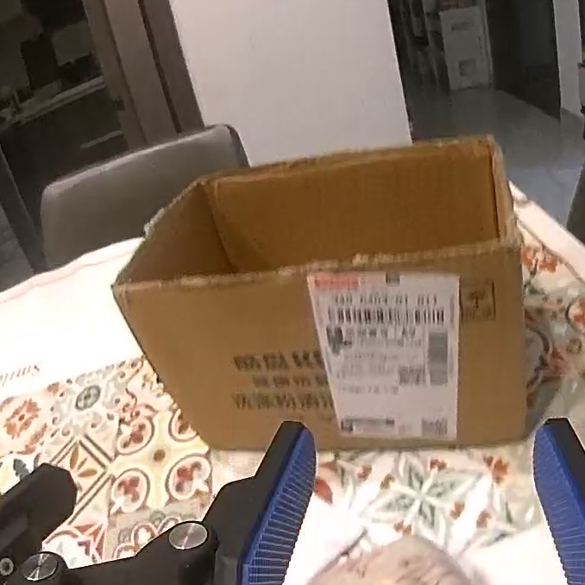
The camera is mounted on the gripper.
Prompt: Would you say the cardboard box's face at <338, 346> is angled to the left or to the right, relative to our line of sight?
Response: left

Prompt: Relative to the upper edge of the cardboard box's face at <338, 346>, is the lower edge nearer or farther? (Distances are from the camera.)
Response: farther

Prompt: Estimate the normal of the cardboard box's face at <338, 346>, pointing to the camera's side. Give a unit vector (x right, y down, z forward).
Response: (-0.24, 0.61, -0.75)

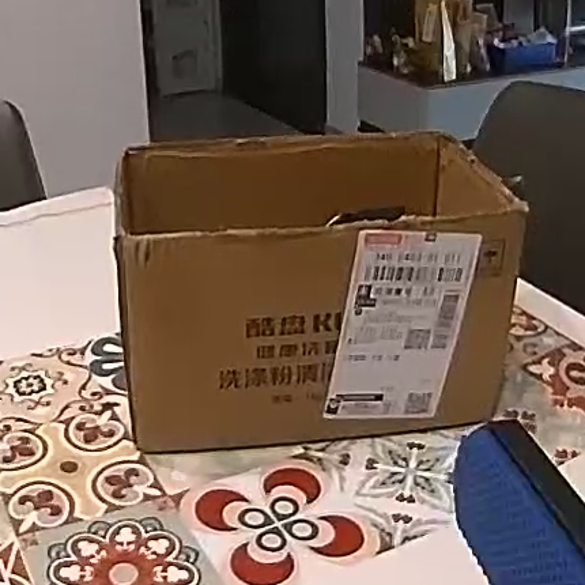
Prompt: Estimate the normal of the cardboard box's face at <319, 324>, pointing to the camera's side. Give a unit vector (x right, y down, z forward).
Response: (0.17, 0.49, -0.85)

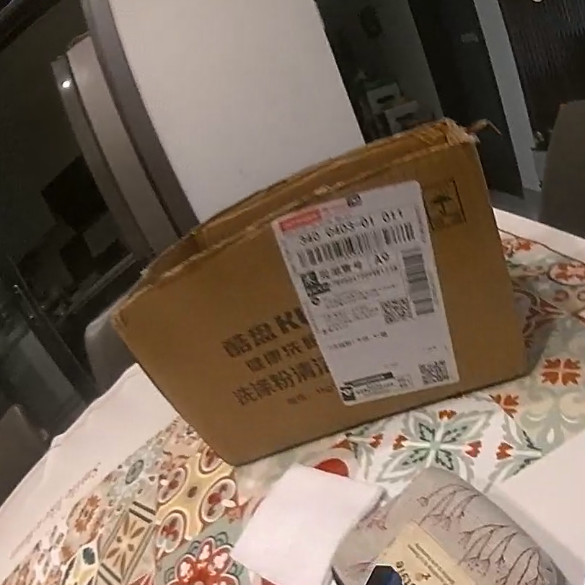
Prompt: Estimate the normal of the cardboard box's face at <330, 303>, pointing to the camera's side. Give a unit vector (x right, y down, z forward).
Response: (-0.19, 0.46, -0.87)

